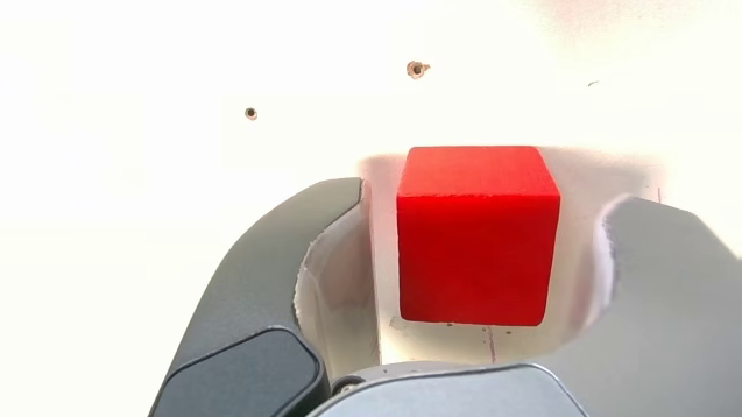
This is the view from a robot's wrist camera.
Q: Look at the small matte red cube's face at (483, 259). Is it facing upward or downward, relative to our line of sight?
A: down
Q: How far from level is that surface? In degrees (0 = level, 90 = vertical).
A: 2 deg
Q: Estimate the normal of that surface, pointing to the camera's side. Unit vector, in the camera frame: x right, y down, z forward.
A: x=-0.15, y=0.39, z=-0.91
